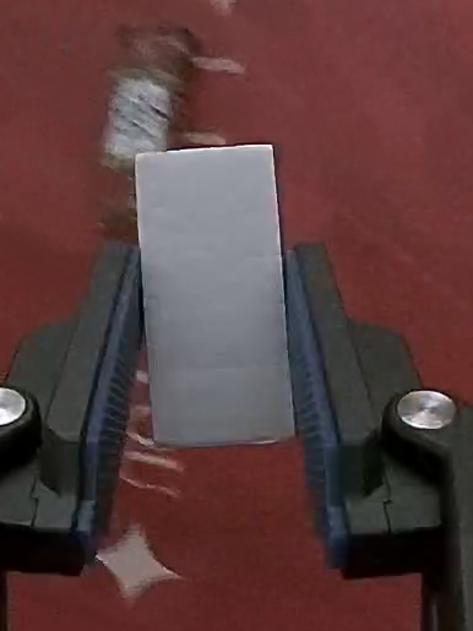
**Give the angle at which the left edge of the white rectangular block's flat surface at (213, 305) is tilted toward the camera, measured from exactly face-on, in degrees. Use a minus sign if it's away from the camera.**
0

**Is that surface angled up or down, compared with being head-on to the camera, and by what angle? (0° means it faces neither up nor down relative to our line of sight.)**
3° down

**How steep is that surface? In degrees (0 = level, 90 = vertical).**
15°

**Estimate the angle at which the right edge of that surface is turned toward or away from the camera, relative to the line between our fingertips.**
0°

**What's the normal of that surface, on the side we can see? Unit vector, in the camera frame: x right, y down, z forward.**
(0.03, 0.06, -1.00)

